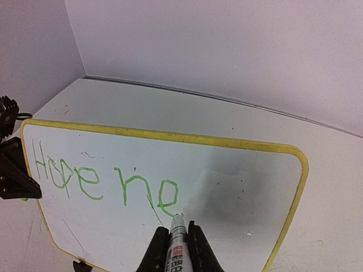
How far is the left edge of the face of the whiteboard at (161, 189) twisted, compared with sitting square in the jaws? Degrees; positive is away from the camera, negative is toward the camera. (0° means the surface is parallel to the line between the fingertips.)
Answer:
13
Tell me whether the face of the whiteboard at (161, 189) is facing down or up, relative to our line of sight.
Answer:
down
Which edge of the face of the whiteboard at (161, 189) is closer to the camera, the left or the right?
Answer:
right
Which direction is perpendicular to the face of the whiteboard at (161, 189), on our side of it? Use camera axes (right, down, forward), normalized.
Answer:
[-0.21, 0.28, -0.94]
